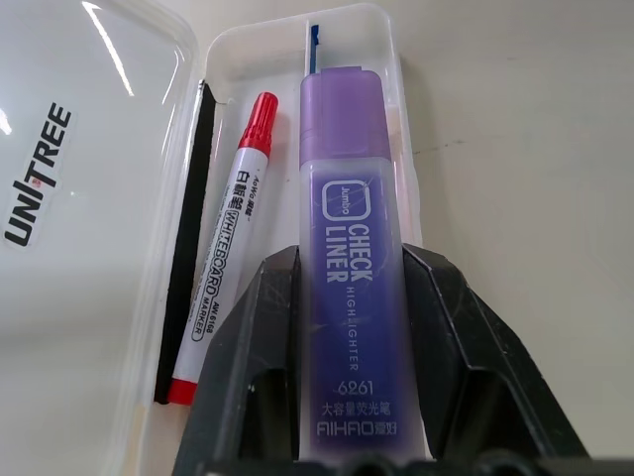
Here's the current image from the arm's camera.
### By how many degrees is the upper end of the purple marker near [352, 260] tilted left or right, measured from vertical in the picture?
Left by 5 degrees.

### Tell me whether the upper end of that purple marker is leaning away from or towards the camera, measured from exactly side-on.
Away.

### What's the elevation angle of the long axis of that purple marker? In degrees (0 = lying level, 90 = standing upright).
1 degree.

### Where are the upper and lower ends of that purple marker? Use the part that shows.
[336, 67] and [368, 462]

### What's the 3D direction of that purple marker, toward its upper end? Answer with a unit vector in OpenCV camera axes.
x=-0.04, y=-0.92, z=0.40

